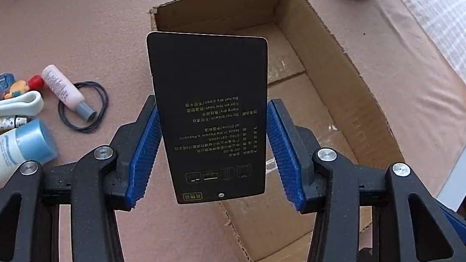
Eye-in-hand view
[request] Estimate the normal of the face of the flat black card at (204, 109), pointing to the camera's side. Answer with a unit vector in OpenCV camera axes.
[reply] x=0.25, y=0.59, z=-0.77
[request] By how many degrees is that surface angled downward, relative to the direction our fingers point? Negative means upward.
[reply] 1
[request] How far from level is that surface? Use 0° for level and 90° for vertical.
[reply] 53°
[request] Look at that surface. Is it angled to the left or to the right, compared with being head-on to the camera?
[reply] Right
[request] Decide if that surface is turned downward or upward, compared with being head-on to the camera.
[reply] Down
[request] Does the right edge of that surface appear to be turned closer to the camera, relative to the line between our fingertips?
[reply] No
